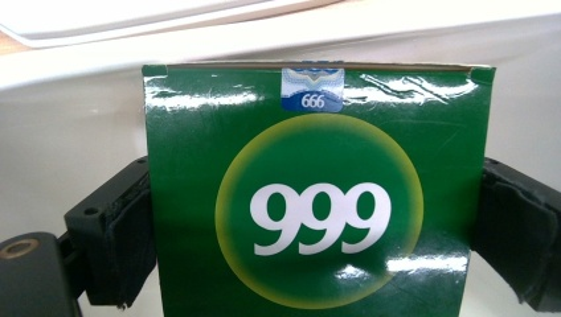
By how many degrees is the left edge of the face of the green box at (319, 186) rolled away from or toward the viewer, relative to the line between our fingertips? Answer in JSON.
{"direction": "toward", "degrees": 3}
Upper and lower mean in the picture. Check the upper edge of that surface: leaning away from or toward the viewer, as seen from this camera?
Toward.
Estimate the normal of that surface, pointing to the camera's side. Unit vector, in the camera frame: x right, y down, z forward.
(0.05, 0.18, -0.98)
